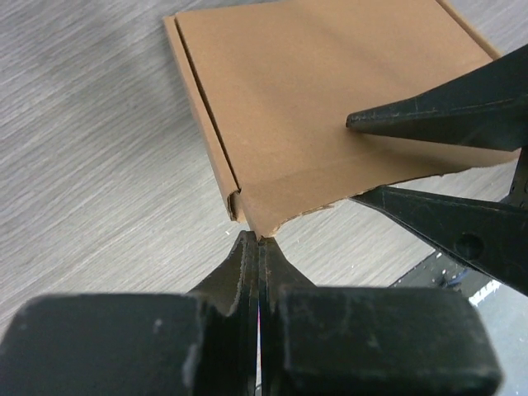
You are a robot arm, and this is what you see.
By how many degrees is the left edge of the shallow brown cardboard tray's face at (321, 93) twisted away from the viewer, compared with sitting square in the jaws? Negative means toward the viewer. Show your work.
Normal (right, down, forward): [0.06, -0.48, -0.88]
Line between the fingertips: [1.00, 0.00, 0.01]
Result: -3
